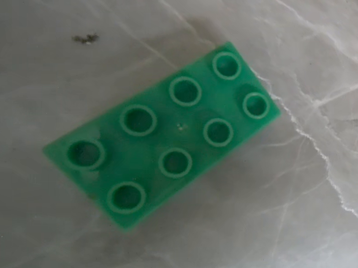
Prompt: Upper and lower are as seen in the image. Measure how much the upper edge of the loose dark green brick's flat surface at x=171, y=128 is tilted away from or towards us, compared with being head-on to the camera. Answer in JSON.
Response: {"direction": "away", "degrees": 5}

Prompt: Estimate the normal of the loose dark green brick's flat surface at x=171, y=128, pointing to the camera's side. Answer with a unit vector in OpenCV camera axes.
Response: x=0.02, y=-0.08, z=-1.00

